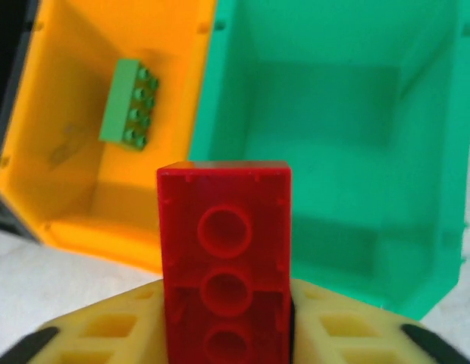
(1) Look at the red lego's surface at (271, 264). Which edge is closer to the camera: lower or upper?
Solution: the upper edge
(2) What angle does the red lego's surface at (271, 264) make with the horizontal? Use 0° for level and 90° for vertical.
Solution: 16°
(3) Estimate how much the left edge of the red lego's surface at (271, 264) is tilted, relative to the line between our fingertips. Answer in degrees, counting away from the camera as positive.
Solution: 5
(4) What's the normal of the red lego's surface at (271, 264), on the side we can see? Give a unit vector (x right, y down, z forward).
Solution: [-0.06, 0.14, -0.99]
